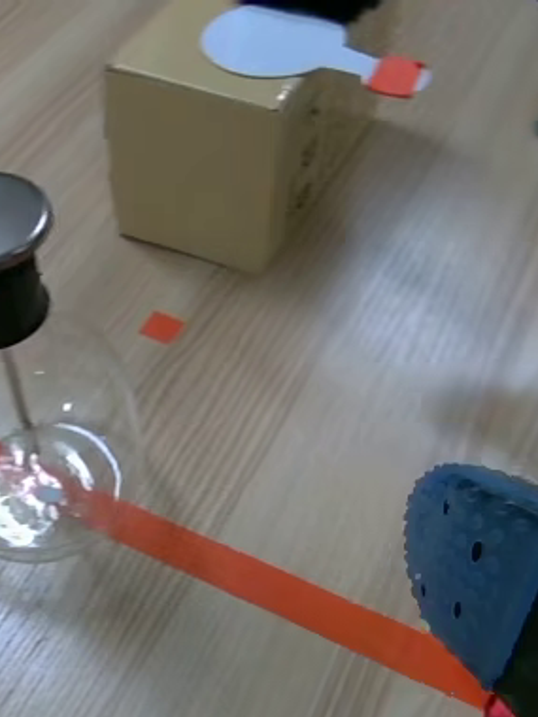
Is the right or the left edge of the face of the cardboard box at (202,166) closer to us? The right edge
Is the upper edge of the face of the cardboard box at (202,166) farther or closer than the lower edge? Closer
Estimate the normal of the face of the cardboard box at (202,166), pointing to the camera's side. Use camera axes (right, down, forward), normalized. x=-0.40, y=0.67, z=-0.63
